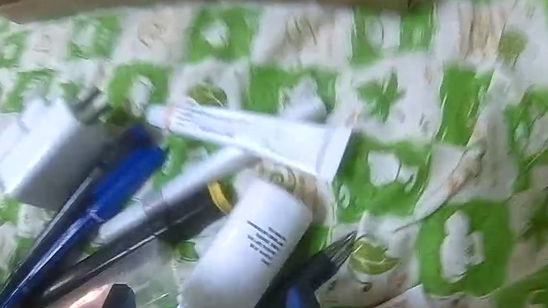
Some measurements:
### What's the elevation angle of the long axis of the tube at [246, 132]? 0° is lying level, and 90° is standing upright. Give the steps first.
Ends: right [344, 160]; left [147, 108]
Axis, left to right (right, down, forward): [0.88, 0.25, -0.41]
Up: [-0.23, -0.26, -0.94]
Result: 7 degrees

